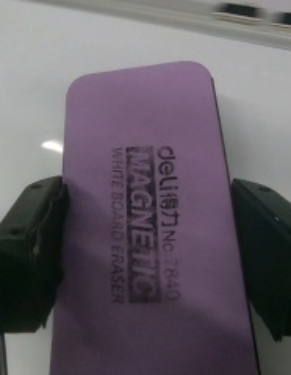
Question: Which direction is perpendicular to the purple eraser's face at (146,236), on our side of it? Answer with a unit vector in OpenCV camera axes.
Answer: x=-0.07, y=-0.34, z=-0.94

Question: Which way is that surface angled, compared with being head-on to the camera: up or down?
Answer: up

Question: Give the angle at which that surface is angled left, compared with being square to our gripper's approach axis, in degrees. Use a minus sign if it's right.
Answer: 13

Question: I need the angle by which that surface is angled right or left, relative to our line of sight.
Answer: left by 4 degrees

